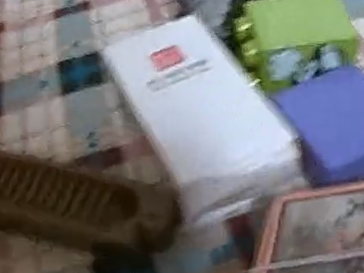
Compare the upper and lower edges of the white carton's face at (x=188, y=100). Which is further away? The upper edge
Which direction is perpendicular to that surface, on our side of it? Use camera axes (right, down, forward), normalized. [-0.10, -0.66, -0.75]
